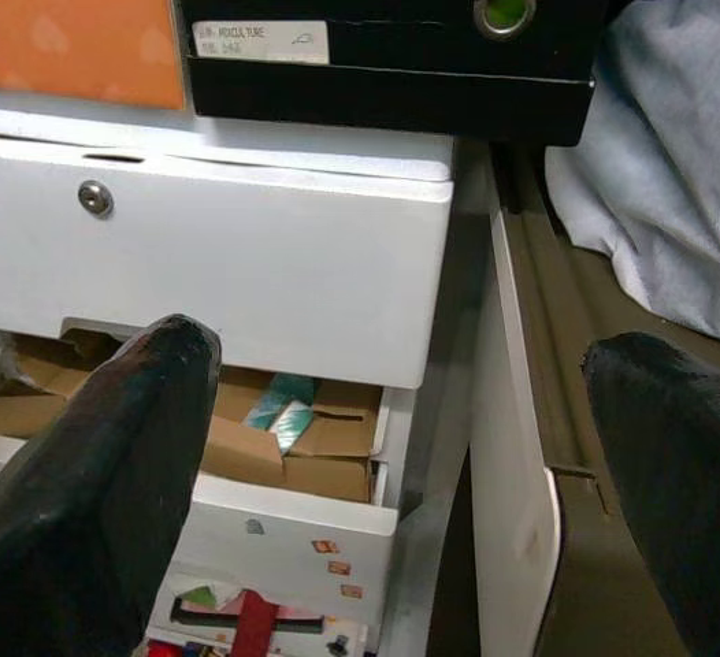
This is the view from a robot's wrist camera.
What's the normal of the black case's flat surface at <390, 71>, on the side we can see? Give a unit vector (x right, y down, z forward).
[-0.17, 0.65, -0.74]
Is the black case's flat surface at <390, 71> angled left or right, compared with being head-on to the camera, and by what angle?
8° left
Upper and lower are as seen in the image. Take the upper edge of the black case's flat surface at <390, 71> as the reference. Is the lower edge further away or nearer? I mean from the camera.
further away
